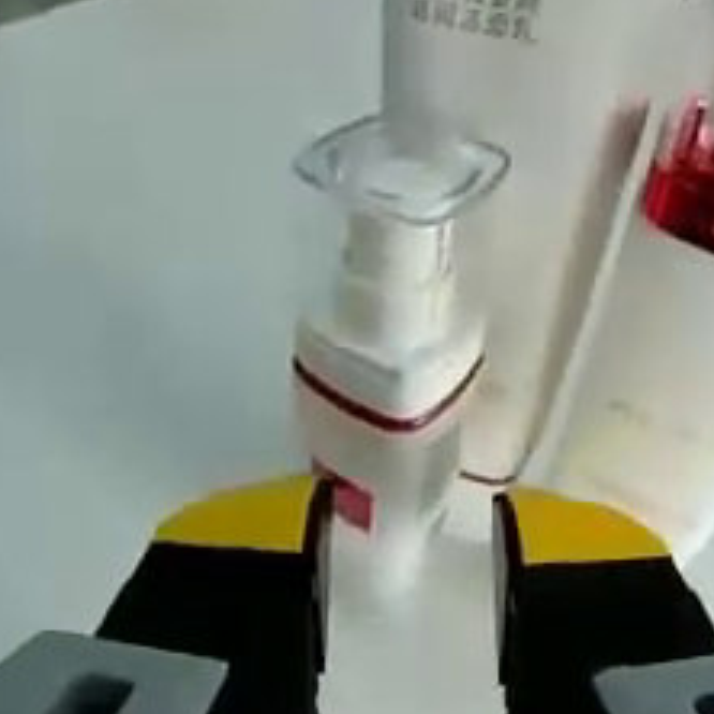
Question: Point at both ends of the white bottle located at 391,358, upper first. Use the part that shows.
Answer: 402,121 and 381,592

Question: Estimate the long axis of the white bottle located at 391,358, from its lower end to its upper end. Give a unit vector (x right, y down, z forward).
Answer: x=0.01, y=-0.81, z=-0.58

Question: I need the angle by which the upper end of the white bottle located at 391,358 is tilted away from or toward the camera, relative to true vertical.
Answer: 9° away.

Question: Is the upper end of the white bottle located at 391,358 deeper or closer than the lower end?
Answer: Closer.

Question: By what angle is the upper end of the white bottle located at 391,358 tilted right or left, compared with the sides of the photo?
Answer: 2° right.

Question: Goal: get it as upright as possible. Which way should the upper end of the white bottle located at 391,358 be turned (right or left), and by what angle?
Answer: Turn it 2° right.

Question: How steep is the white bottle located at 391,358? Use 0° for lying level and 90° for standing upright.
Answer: 81°.

